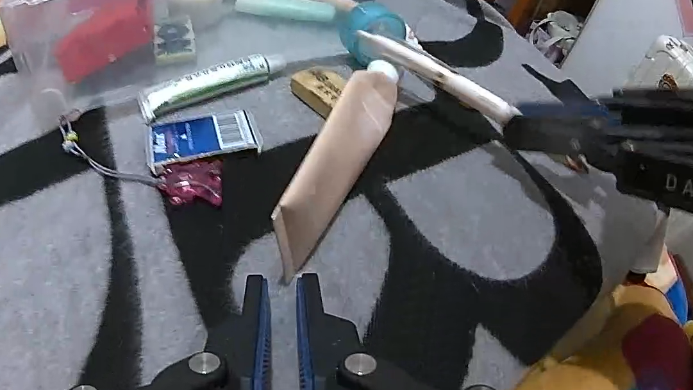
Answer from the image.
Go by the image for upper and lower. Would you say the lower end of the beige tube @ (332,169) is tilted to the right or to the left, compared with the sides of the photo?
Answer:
Left.
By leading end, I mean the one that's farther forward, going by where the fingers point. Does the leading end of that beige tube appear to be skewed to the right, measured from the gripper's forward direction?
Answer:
Yep.
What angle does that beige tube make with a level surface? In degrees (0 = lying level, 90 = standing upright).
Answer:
8 degrees.
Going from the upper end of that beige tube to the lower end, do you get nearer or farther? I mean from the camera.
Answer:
Nearer.
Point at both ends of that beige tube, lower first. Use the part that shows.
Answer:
(272,273) and (390,64)
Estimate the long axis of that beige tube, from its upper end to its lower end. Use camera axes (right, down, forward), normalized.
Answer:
(-0.39, 0.75, -0.54)
